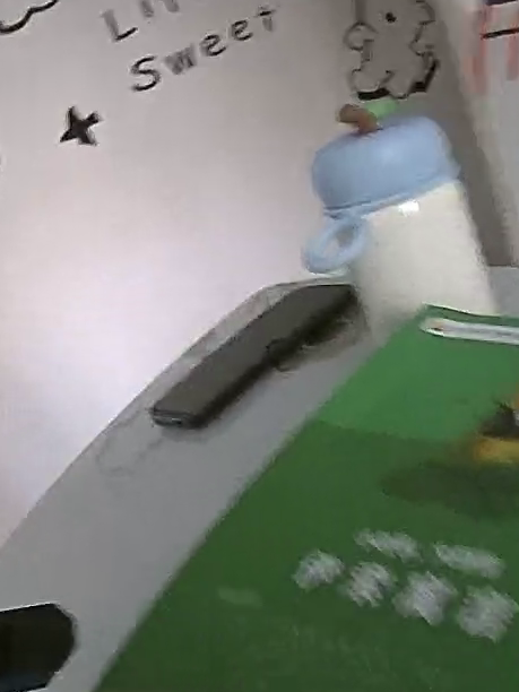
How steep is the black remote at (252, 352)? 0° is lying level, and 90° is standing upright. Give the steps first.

Ends: right (350, 283); left (159, 429)
Axis, left to right (right, down, forward): [0.73, -0.55, 0.42]
Up: [-0.45, -0.84, -0.31]
Result: 0 degrees

